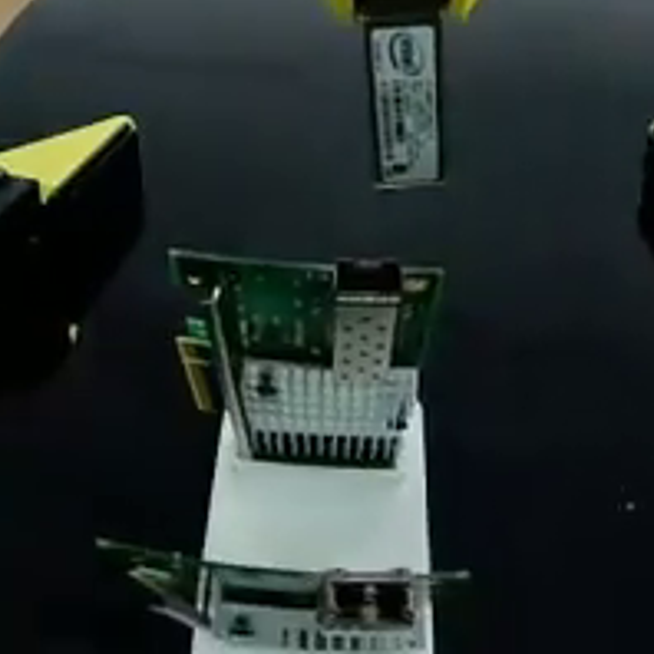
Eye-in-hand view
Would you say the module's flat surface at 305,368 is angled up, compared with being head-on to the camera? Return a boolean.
false
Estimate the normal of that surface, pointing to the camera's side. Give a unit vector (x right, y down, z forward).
[-0.10, 0.81, -0.57]
